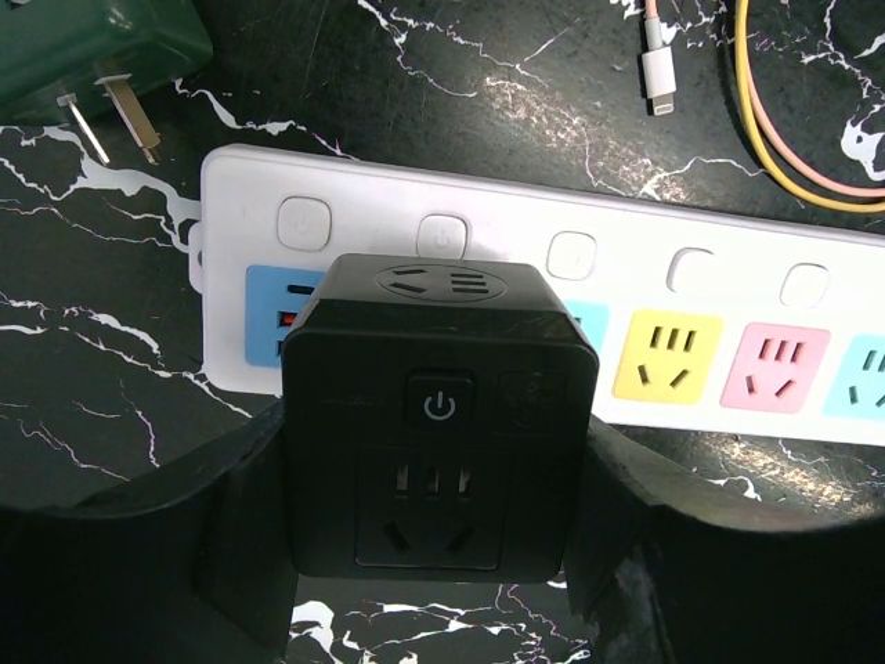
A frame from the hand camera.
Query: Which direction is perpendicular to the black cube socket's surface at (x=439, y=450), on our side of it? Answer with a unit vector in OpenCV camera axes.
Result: [0.02, 0.35, -0.94]
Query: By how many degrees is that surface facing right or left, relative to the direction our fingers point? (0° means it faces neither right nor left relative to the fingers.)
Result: right by 2°
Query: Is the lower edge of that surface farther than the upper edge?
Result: yes
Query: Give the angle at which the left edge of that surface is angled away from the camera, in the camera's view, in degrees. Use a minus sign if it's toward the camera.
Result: -1
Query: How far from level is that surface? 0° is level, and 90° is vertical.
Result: 3°
